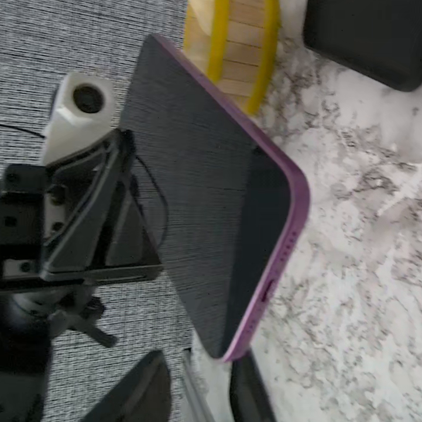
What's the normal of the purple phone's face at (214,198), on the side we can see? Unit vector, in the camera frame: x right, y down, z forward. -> [-0.89, 0.02, -0.46]
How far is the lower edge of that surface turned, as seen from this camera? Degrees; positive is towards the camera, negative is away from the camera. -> -1
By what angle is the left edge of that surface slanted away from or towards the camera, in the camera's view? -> away by 62°
